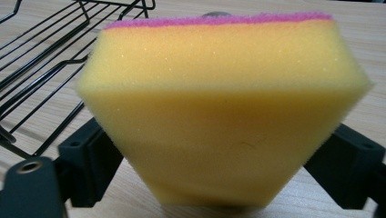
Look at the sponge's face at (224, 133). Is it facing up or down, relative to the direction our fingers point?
down

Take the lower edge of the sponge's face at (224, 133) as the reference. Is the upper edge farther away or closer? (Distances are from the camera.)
closer

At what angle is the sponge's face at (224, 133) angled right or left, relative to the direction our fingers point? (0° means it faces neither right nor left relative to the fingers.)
left by 3°

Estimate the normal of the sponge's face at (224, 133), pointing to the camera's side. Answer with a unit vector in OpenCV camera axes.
x=-0.05, y=0.77, z=-0.63

